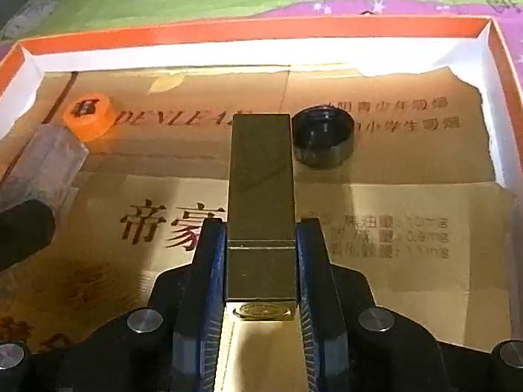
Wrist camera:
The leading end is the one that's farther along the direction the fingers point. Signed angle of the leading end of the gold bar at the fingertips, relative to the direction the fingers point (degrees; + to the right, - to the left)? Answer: -2
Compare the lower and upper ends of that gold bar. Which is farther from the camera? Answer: the upper end
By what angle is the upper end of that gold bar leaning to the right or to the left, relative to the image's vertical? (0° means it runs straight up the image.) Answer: to the left by 1 degree
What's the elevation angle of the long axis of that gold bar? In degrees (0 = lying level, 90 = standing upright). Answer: 4 degrees
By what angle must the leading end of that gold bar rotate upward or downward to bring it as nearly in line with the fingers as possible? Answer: turn it downward by 33 degrees
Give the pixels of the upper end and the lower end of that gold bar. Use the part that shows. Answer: column 258, row 114 and column 263, row 320
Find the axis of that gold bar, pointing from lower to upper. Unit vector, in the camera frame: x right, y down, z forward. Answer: [-0.02, -0.85, 0.52]
